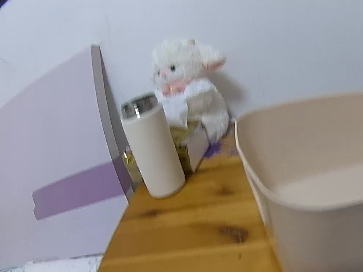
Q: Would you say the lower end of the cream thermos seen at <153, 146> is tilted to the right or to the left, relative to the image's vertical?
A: to the right
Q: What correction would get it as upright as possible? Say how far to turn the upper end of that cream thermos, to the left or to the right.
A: turn it 2° to the left
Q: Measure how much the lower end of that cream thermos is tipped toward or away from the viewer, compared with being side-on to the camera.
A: 19° away from the viewer
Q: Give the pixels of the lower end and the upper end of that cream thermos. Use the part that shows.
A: <170, 195> and <138, 96>
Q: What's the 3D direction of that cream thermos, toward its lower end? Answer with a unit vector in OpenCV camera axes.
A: (0.27, 0.91, 0.32)
